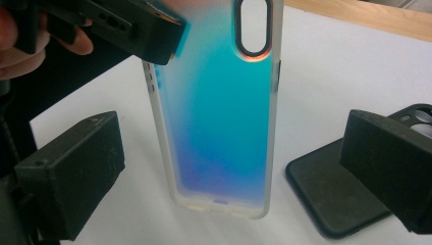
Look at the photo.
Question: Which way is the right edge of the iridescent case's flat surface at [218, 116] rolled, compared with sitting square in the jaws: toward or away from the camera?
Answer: Toward

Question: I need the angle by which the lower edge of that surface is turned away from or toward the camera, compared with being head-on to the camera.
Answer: Away by 27°

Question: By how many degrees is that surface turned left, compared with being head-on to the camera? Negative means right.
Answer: 16

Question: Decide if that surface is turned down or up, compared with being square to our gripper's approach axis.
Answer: Down

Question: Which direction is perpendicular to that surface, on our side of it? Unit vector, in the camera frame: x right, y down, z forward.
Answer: x=-0.26, y=0.46, z=-0.85

